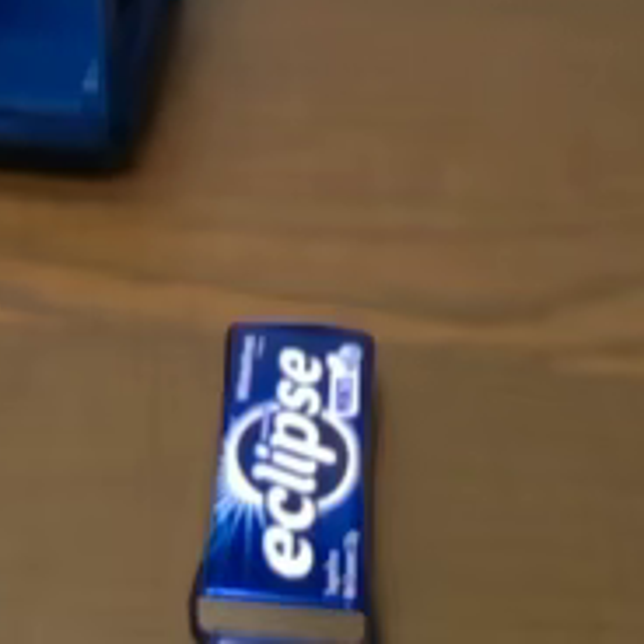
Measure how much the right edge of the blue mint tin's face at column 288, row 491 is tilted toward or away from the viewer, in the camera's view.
3 degrees away from the viewer.
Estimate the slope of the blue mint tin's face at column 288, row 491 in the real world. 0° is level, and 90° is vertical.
2 degrees.
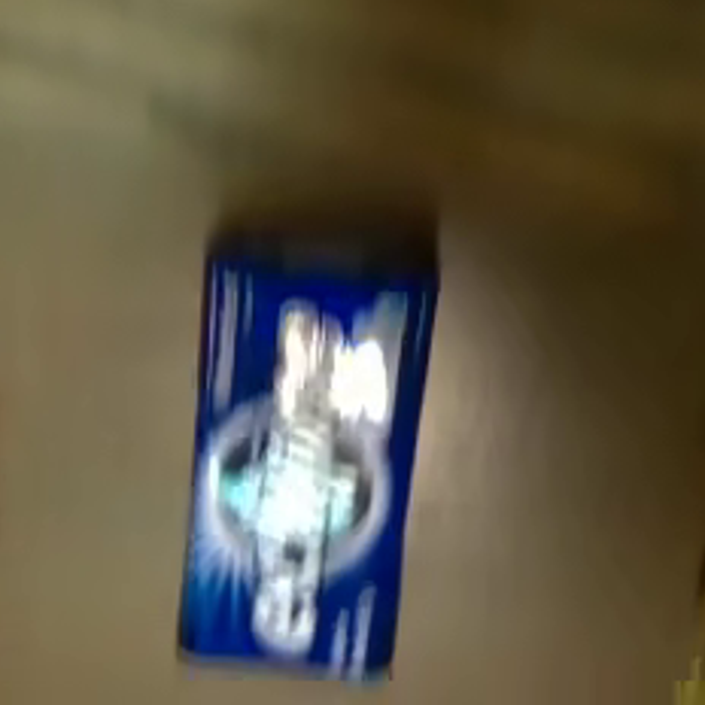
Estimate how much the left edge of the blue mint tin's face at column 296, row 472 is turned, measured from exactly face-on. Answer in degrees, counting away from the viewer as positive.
4
